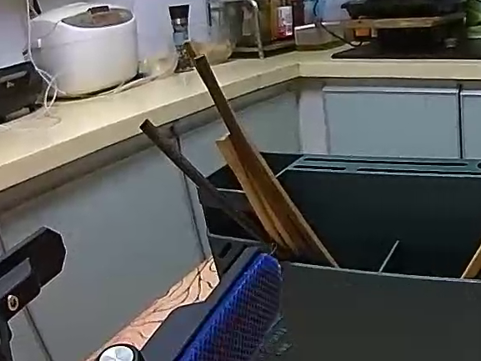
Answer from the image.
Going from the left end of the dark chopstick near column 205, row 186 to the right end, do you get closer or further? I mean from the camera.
Further

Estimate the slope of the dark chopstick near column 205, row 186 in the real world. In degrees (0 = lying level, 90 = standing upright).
54 degrees

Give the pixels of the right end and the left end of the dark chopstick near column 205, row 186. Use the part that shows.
column 272, row 248 and column 143, row 122

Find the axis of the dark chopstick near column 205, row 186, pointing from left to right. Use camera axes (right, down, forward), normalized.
x=0.71, y=0.67, z=0.23

